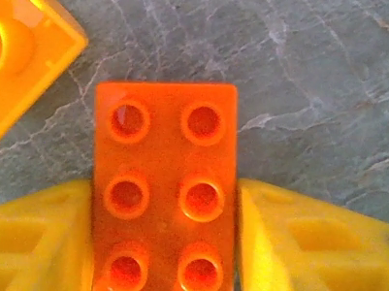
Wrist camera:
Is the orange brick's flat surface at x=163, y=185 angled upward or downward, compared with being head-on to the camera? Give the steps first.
Normal (right, down, forward): (0.06, 0.23, -0.97)
Result: Downward.
